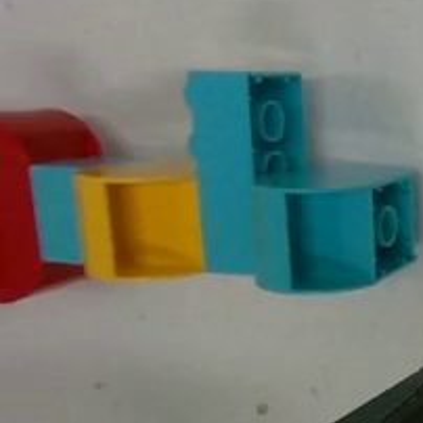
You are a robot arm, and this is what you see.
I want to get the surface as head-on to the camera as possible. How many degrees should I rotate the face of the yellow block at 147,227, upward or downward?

turn it 10° up

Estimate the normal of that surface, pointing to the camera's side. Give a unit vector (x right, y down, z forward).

x=-0.05, y=0.15, z=-0.99

